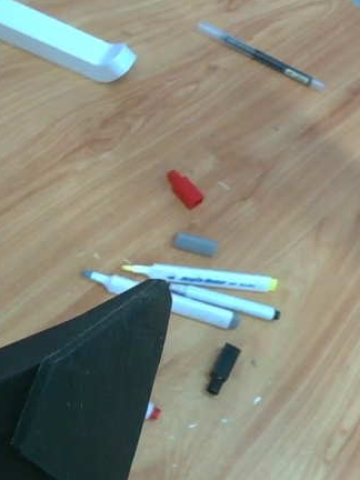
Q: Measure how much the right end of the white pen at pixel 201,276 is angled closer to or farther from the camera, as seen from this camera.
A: 8° farther from the camera
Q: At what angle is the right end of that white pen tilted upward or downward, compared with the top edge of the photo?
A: 6° downward
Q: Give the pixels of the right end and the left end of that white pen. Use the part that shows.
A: 277,285 and 121,267
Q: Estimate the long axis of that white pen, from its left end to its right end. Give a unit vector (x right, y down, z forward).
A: [0.99, 0.14, 0.09]
